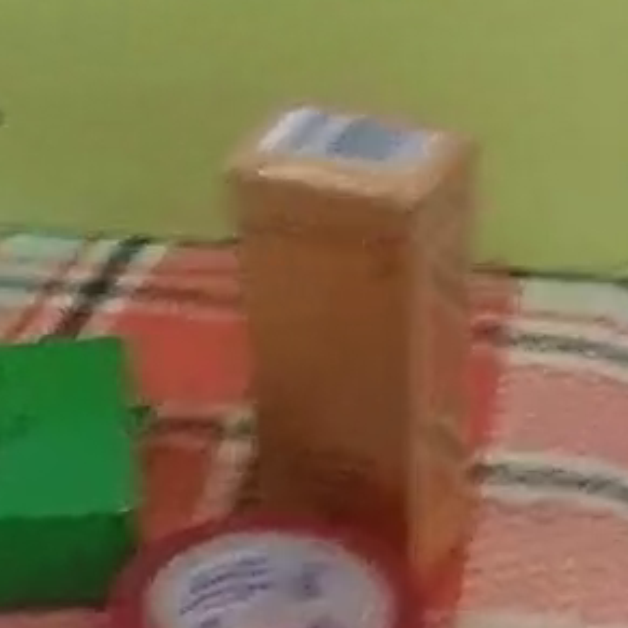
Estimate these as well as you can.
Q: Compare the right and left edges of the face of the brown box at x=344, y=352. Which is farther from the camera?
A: Left.
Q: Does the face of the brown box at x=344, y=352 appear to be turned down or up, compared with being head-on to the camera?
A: Down.
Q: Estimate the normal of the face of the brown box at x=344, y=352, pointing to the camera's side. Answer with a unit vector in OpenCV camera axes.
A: x=-0.39, y=0.52, z=-0.76
